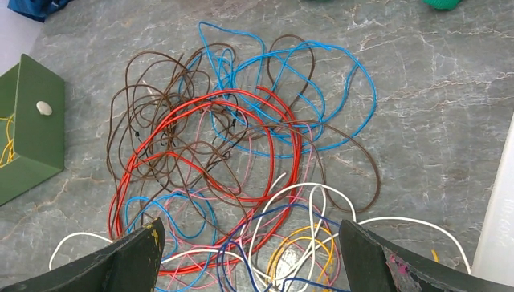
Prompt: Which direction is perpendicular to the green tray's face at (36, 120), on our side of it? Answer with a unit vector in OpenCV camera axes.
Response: [0.88, -0.42, -0.21]

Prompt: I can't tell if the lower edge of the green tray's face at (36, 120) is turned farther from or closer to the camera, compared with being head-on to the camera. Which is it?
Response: closer to the camera

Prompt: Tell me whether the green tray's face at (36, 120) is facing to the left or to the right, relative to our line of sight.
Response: to the right

